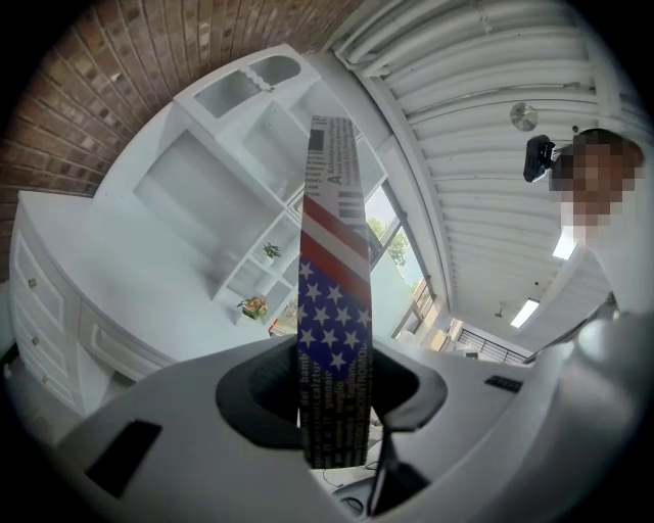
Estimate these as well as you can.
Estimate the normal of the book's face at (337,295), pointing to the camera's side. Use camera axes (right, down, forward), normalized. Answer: x=0.01, y=-0.25, z=-0.97
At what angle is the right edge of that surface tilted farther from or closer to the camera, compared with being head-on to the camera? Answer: 4° farther from the camera
